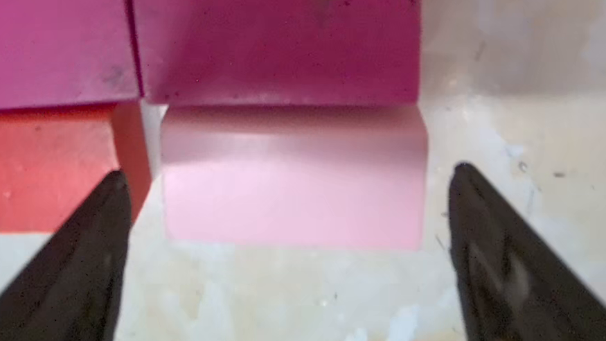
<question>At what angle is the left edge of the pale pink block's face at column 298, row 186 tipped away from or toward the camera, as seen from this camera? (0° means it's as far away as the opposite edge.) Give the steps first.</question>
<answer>Normal (right, down, forward): x=-0.02, y=0.61, z=-0.79
Result: away from the camera by 2°</answer>
